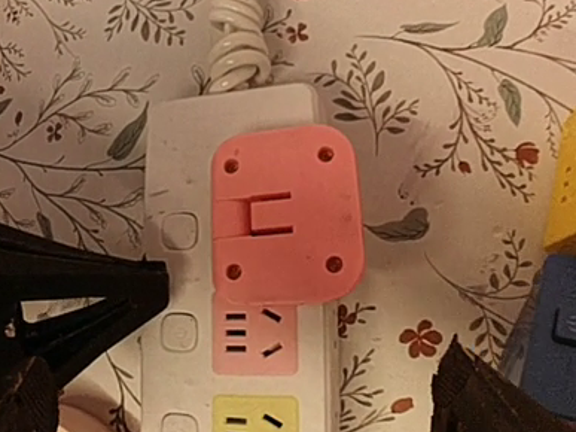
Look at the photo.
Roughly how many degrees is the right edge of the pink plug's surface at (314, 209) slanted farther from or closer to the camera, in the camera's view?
10 deg closer to the camera
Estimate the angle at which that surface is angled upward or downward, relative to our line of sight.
12 deg upward
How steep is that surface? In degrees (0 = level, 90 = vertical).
1 deg
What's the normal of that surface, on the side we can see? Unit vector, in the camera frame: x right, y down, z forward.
(-0.21, -0.19, -0.96)
